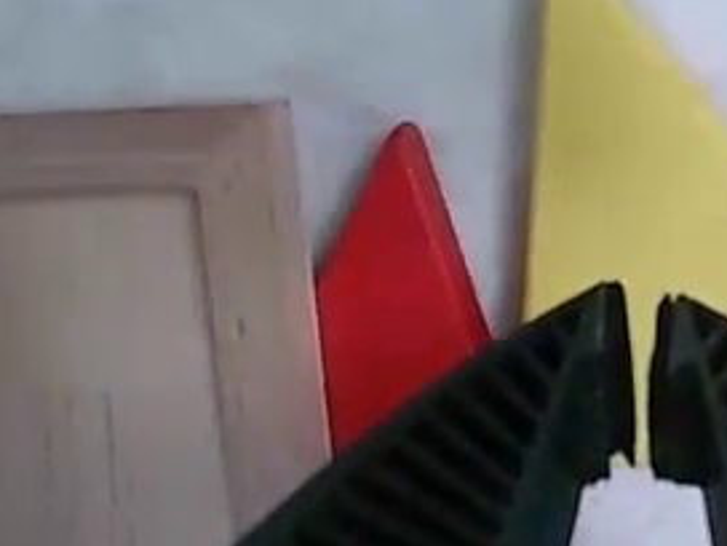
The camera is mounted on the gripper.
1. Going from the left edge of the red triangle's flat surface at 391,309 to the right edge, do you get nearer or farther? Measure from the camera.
nearer
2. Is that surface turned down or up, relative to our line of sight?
down
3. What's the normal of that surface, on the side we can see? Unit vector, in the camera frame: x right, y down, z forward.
[-0.35, 0.23, -0.91]
